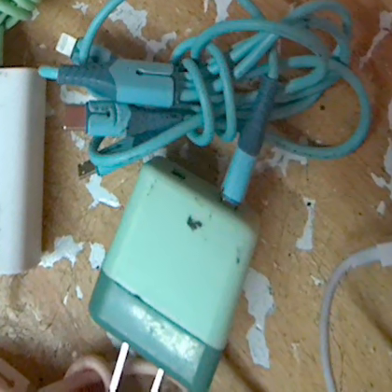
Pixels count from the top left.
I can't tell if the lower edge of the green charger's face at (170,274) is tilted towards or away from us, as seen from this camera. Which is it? away
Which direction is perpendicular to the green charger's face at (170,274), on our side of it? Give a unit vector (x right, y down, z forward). [-0.14, 0.13, -0.98]
